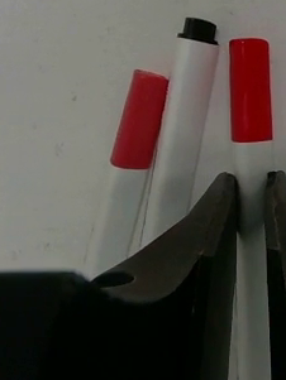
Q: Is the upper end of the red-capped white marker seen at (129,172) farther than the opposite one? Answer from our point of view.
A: no
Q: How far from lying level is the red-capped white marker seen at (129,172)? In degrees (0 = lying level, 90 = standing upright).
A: 2 degrees
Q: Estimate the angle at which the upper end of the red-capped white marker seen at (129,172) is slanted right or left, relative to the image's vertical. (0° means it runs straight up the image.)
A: 14 degrees right
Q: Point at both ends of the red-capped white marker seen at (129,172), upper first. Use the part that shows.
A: (154,73) and (103,279)
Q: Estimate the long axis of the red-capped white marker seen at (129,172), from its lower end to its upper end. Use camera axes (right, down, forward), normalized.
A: (0.22, -0.92, -0.32)
